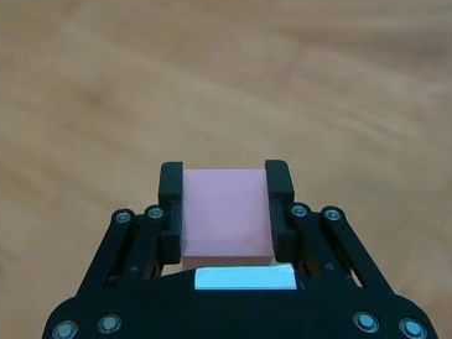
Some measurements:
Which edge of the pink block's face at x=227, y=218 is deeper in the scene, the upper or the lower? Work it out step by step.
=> Normal (right, down, forward): x=-0.02, y=-0.50, z=-0.86
Result: Upper
